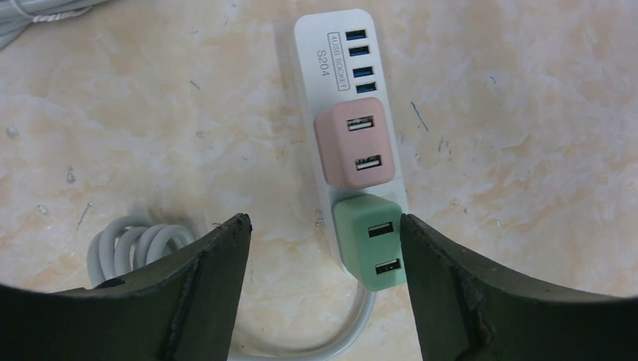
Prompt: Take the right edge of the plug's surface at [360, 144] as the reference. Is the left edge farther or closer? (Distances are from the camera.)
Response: Closer.

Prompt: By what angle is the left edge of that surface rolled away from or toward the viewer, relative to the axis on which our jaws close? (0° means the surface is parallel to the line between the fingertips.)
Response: Toward the viewer by 7 deg.

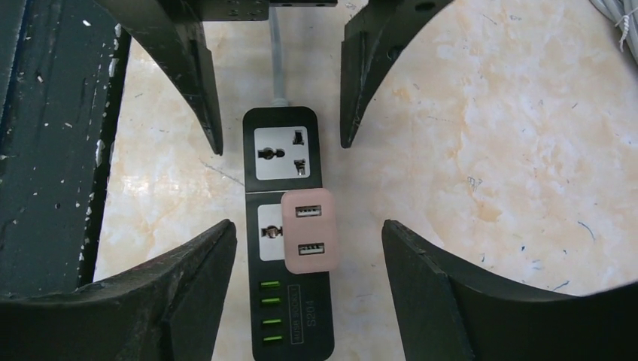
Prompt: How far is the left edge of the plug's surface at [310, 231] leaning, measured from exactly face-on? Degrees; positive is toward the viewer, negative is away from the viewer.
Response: 3

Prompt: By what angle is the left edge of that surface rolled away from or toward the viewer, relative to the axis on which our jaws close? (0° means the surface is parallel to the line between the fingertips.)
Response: Toward the viewer by 4 deg.

